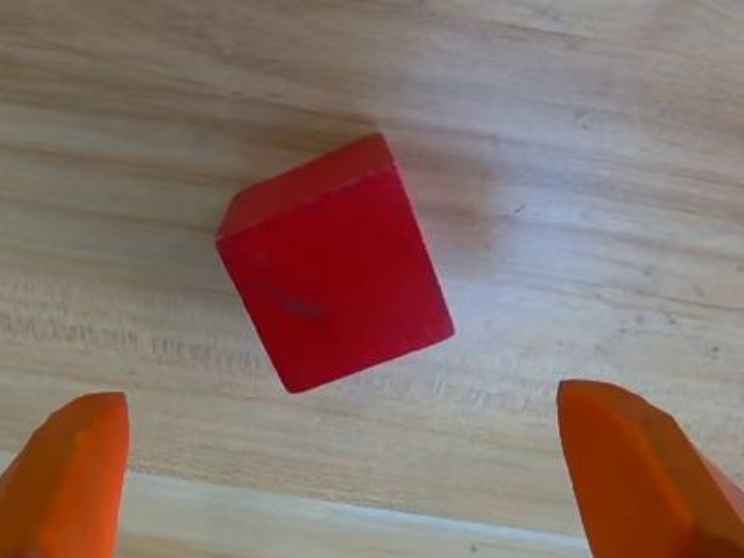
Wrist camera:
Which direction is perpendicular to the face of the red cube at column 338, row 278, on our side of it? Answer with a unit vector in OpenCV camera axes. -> (0.04, 0.32, -0.95)
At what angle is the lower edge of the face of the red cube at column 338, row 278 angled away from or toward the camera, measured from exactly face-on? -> 19 deg away.
